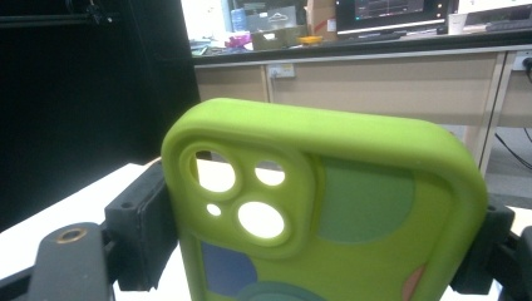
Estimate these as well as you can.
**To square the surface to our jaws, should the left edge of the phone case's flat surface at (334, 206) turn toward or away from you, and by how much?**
Turn it toward me by 14°

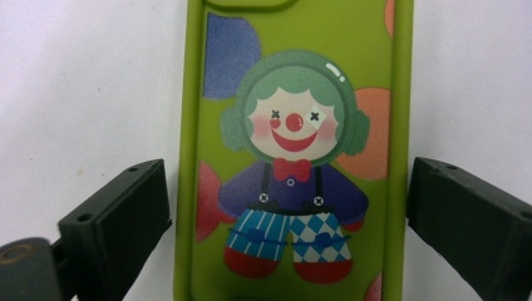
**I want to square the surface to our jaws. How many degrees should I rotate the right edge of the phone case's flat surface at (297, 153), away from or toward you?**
Turn it away from me by 4°

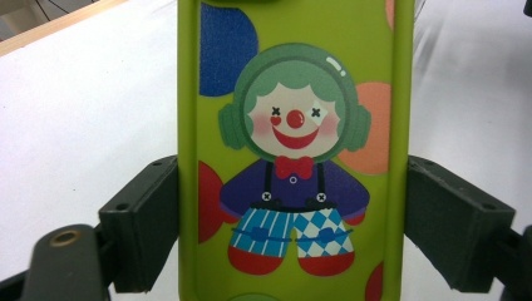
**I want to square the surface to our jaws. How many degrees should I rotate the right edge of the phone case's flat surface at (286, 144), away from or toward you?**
Turn it away from me by 2°

